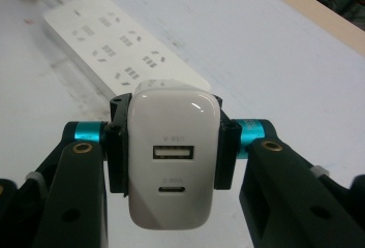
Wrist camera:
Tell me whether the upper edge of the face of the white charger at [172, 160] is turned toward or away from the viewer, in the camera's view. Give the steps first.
Normal (right, down, forward): [0.13, 0.22, -0.97]
Result: toward the viewer

